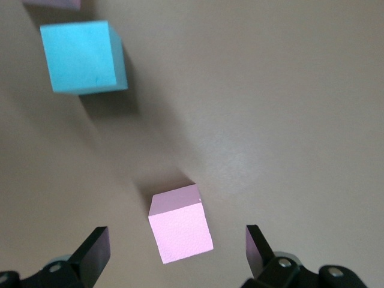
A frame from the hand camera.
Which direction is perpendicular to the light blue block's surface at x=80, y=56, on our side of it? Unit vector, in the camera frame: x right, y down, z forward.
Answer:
[0.10, 0.14, -0.98]
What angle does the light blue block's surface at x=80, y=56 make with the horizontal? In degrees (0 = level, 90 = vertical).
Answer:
1 deg
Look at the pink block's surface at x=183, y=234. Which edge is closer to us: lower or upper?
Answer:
upper
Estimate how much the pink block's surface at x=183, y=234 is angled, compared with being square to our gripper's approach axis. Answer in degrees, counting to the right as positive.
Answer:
5
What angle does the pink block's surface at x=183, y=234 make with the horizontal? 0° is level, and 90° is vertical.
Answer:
1 deg
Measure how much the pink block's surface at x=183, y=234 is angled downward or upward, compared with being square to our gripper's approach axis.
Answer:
down by 2 deg
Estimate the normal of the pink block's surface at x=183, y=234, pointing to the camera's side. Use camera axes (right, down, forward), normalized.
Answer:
[0.10, 0.15, -0.98]
